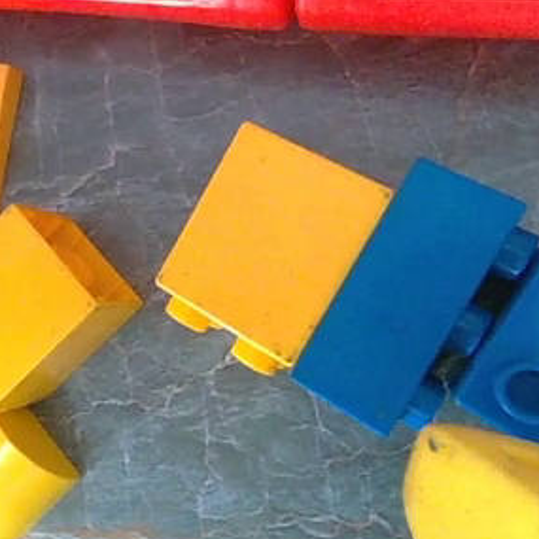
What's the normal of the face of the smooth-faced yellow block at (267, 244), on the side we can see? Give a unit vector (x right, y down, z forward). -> (-0.16, -0.03, -0.99)
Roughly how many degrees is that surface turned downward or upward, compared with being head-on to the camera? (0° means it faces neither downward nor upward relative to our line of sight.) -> upward by 4 degrees
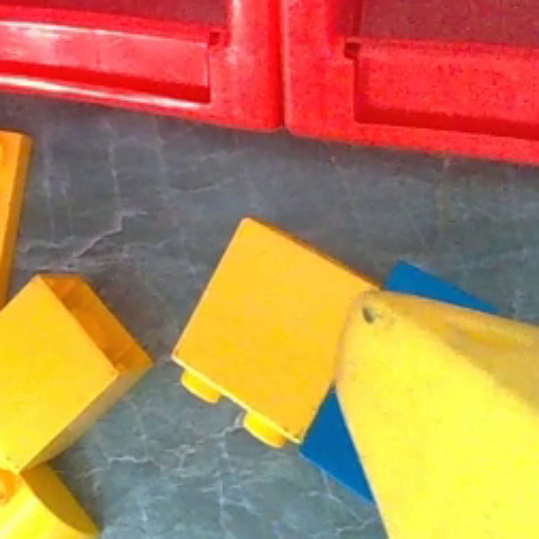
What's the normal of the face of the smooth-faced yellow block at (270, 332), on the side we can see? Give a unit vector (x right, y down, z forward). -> (-0.15, 0.00, -0.99)
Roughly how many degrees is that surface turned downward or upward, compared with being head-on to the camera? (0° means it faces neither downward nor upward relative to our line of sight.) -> downward by 3 degrees
